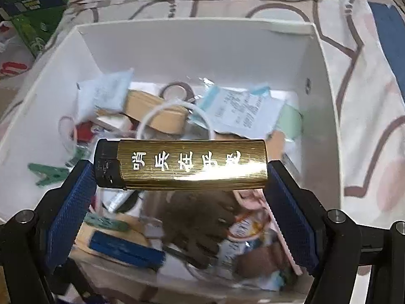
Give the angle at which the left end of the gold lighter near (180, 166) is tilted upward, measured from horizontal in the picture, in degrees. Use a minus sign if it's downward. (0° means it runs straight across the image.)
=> 0
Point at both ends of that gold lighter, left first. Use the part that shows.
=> (93, 163) and (267, 163)
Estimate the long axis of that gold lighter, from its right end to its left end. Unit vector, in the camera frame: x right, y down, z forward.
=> (-1.00, 0.02, -0.06)
